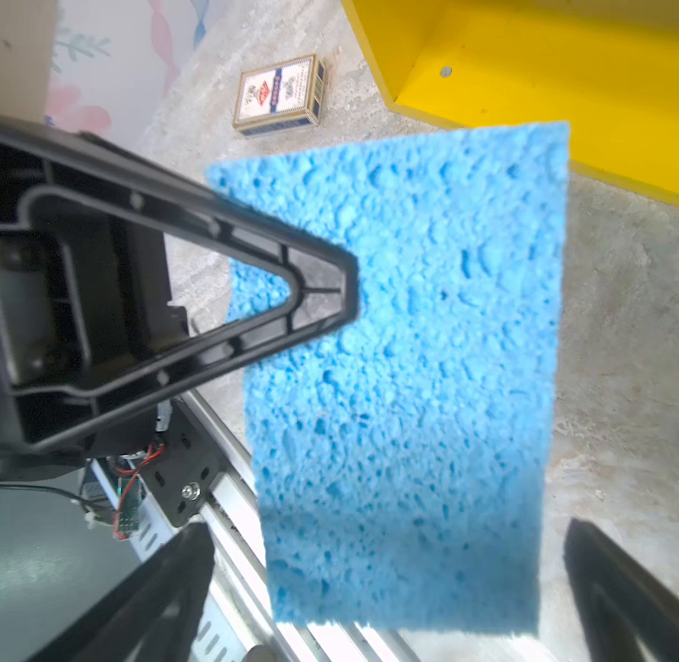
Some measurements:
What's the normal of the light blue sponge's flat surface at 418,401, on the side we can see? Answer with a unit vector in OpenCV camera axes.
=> x=-0.22, y=0.22, z=-0.95
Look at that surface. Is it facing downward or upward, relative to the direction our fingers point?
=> up
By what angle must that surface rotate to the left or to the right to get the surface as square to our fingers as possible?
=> turn it right by 6 degrees
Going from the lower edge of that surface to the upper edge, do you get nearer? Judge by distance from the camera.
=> yes
